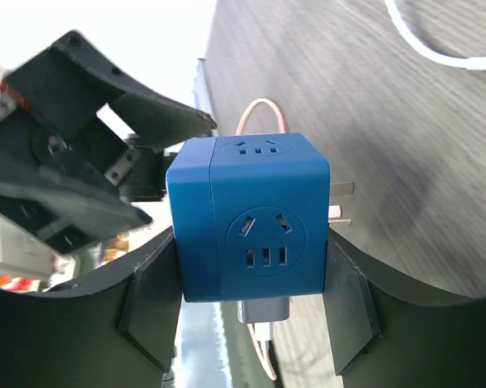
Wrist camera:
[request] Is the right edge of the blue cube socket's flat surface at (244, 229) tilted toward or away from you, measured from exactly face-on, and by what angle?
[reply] away from me by 1 degree
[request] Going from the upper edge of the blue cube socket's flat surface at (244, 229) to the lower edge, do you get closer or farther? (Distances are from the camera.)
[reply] farther
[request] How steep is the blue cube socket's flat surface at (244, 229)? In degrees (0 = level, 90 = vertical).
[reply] 74 degrees
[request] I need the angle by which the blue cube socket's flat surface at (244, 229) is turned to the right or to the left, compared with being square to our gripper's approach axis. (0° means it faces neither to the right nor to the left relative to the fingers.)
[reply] to the right by 4 degrees
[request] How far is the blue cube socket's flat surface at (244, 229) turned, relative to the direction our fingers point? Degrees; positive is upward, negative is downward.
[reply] 32
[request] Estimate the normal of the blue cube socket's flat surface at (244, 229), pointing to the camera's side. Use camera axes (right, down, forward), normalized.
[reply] (0.01, 0.31, -0.95)
